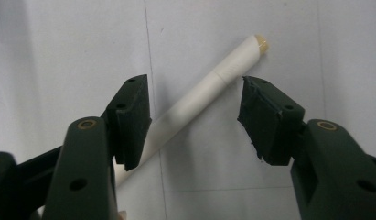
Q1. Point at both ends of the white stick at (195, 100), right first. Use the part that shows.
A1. (264, 38) and (132, 159)

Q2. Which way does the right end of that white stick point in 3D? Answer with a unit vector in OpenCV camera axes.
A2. x=0.73, y=-0.67, z=-0.14

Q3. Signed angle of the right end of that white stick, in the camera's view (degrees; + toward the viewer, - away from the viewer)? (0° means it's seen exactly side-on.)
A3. 6

